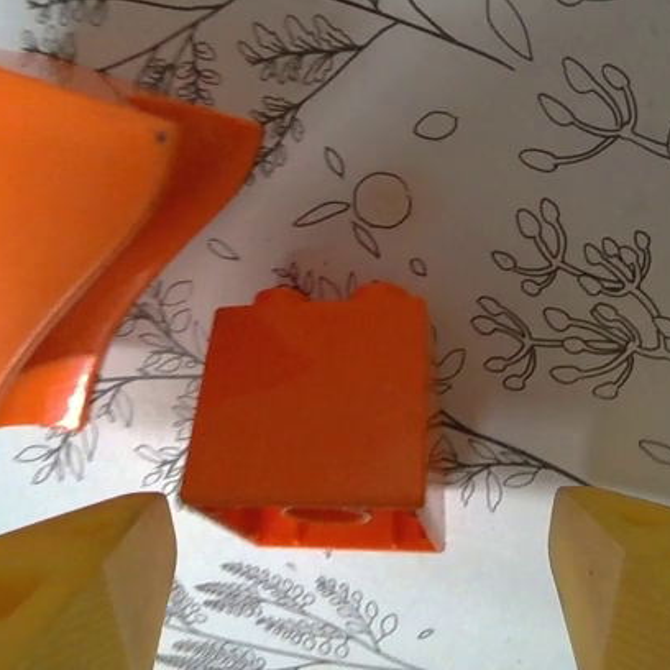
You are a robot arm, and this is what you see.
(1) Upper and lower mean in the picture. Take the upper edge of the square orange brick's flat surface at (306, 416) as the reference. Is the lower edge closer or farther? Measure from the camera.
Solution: closer
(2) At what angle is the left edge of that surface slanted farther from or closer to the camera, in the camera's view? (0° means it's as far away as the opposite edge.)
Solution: 15° farther
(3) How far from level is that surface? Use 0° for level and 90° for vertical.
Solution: 46°
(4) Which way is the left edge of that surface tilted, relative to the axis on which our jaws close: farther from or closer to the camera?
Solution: farther
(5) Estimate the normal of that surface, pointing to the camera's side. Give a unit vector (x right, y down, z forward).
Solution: (-0.21, -0.47, -0.86)
